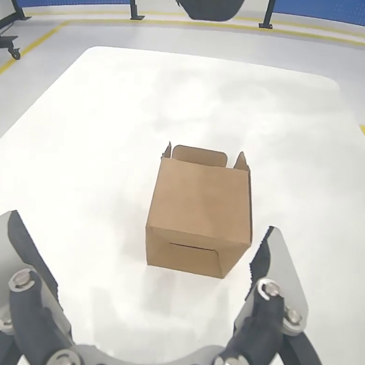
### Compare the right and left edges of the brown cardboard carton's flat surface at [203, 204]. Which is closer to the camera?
The left edge.

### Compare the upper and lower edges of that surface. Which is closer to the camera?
The lower edge.

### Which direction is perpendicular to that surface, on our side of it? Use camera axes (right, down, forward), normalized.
[0.12, -0.65, -0.75]

